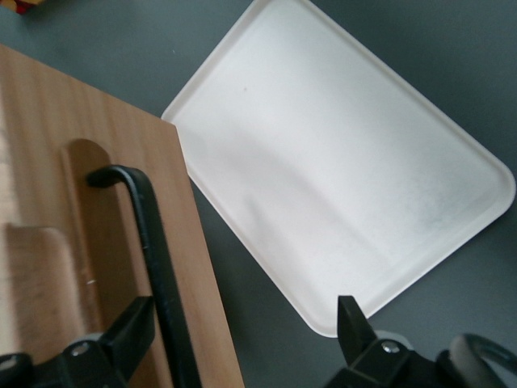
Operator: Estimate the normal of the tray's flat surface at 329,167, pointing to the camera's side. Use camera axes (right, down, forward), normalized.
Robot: (-0.35, -0.03, -0.93)
